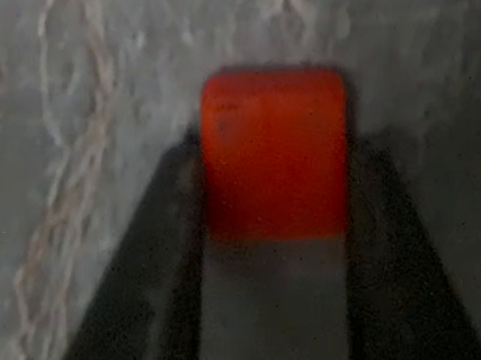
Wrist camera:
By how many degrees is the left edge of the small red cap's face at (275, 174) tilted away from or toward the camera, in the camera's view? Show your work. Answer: Normal (right, down, forward): [-0.05, 0.52, -0.85]
Result: Away by 1°.
